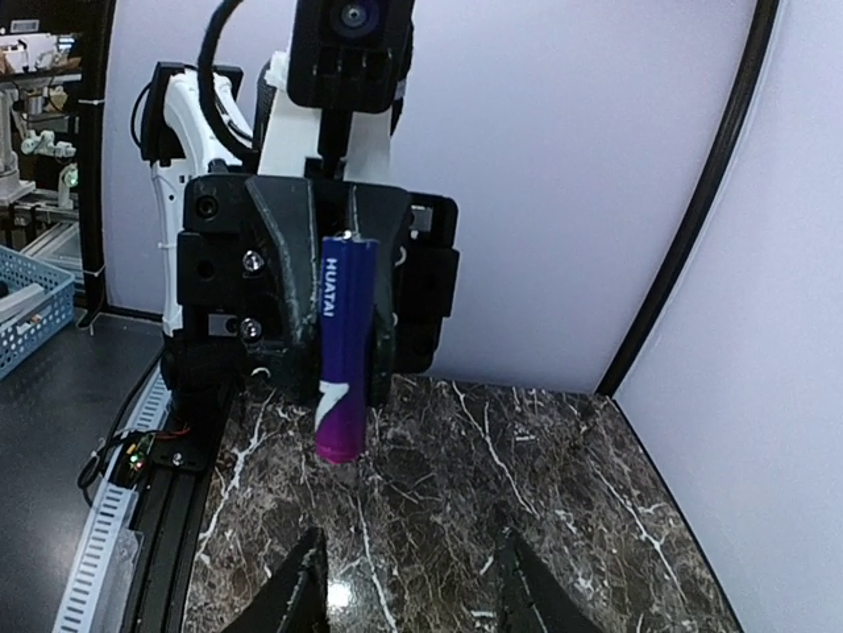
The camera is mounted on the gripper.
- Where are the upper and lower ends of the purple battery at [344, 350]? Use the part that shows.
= [347, 237] and [343, 463]
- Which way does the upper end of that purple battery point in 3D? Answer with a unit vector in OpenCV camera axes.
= x=0.05, y=-0.99, z=-0.15
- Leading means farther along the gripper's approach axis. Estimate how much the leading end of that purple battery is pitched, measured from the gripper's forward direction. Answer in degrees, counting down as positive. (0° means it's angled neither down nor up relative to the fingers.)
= -73
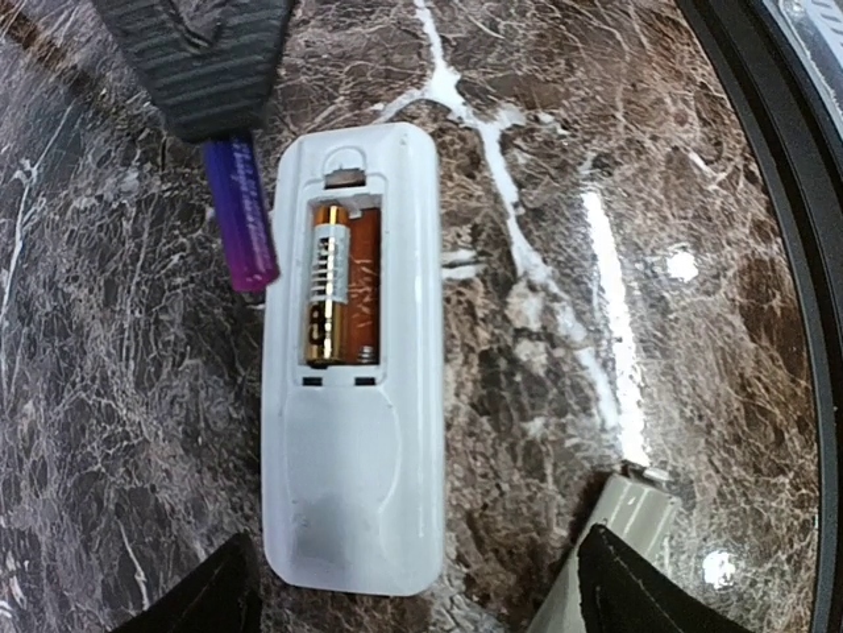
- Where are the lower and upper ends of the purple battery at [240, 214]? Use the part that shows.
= [258, 291] and [226, 136]
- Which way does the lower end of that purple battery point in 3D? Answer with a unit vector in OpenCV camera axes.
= x=0.13, y=0.92, z=0.36
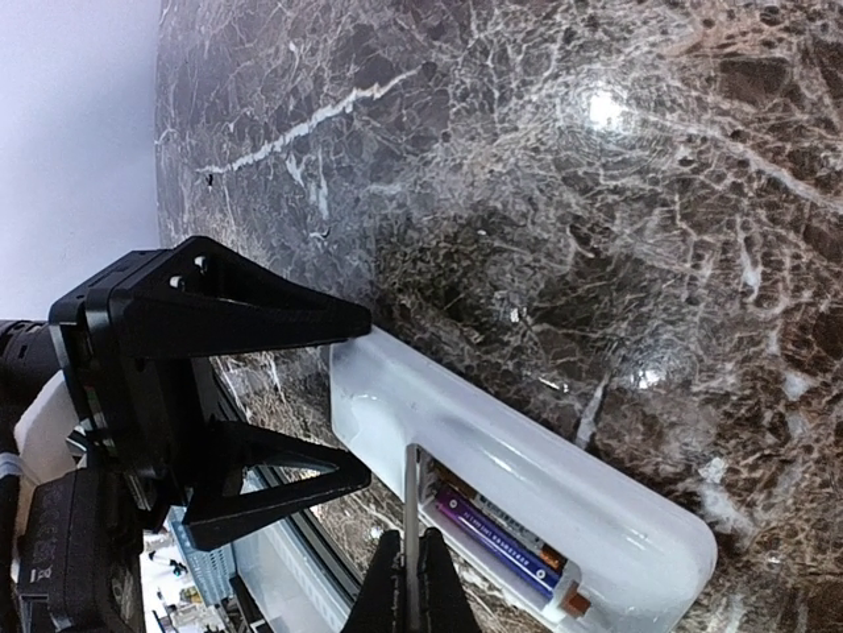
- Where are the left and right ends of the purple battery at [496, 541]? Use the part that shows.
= [437, 492] and [557, 589]
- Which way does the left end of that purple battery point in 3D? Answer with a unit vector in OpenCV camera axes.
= x=-0.66, y=-0.38, z=0.65
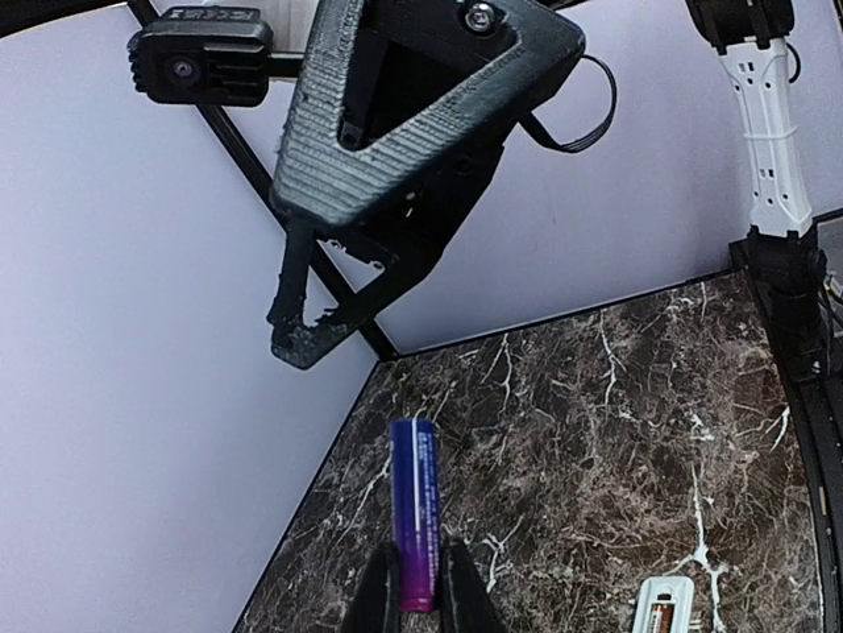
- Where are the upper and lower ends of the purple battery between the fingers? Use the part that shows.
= [413, 418] and [419, 611]
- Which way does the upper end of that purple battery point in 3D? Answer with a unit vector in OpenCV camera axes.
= x=-0.04, y=-0.85, z=0.52
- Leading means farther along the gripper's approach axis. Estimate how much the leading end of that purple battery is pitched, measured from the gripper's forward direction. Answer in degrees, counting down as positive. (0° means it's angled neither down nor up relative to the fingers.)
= -35
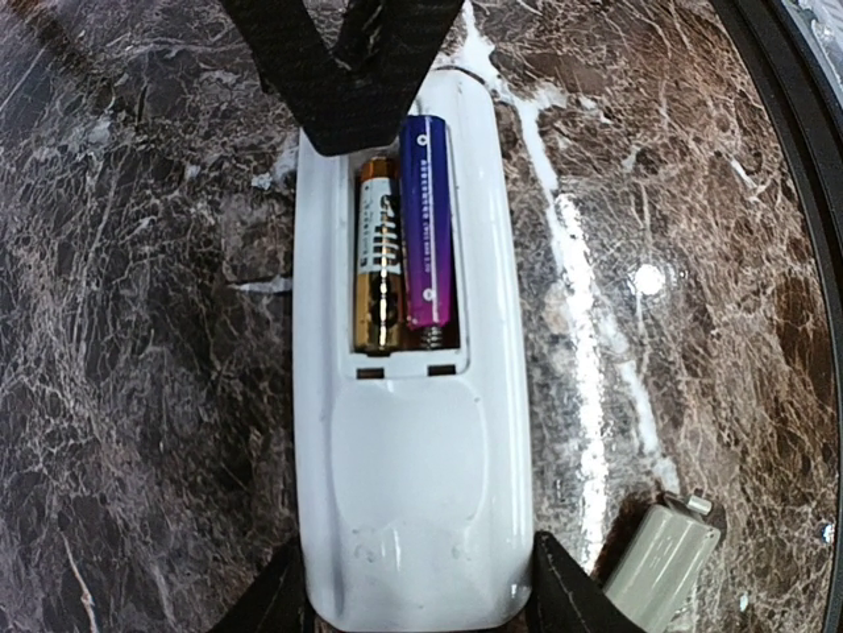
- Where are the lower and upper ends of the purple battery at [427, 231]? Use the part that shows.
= [430, 347] and [423, 116]
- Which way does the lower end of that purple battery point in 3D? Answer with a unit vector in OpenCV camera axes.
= x=0.03, y=1.00, z=-0.09
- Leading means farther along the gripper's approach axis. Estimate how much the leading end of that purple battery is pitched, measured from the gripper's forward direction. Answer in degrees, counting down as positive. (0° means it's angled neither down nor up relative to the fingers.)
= -61
